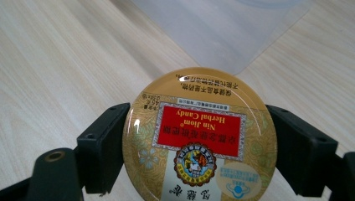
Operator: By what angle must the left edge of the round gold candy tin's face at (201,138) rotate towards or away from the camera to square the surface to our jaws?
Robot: turn it towards the camera by 1 degree
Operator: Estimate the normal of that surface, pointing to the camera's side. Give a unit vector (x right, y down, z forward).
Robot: (-0.02, -0.22, -0.98)
